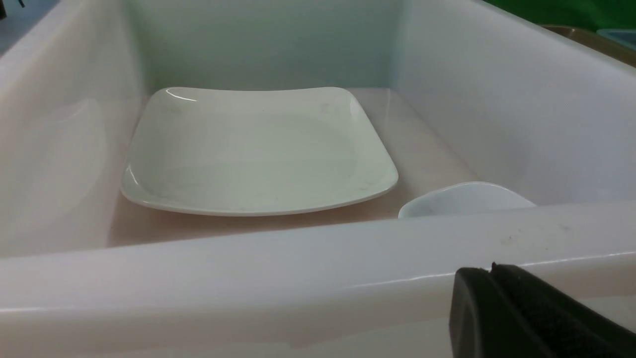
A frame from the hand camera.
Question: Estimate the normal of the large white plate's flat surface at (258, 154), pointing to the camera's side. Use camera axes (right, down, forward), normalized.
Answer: (0.07, -0.84, -0.54)

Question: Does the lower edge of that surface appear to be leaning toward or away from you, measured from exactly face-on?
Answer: Toward

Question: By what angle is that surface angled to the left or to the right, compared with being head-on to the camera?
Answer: 1° right

